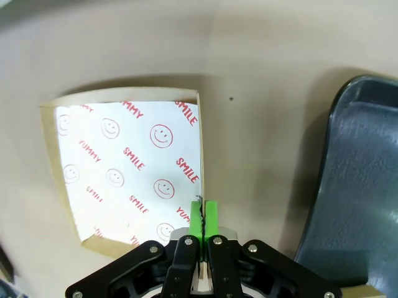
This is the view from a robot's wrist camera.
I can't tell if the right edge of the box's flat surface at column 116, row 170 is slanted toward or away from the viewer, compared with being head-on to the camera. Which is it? Toward
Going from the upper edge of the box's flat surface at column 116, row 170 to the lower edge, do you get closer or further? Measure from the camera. Further
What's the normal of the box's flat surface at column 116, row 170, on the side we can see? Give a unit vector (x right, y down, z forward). (-0.10, 0.30, -0.95)
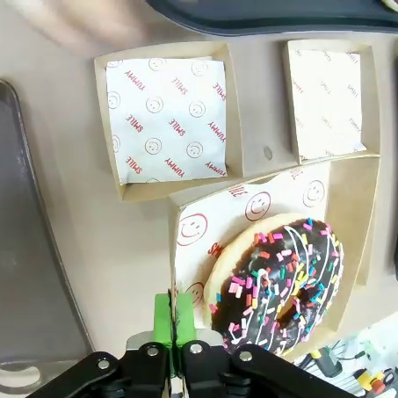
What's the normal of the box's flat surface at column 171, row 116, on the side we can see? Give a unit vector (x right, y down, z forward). (0.23, 0.29, -0.93)
